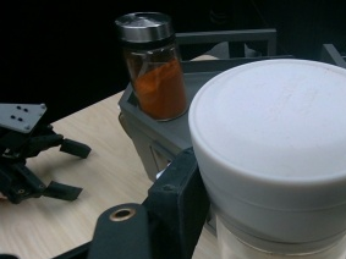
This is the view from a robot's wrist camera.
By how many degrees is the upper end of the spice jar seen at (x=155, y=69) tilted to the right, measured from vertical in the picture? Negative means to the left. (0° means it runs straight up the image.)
-12
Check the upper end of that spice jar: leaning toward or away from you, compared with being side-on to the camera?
Toward.
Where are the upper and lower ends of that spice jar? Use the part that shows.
(x=142, y=12) and (x=165, y=119)
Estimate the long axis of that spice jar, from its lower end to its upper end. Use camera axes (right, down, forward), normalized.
x=-0.16, y=-0.86, z=-0.49
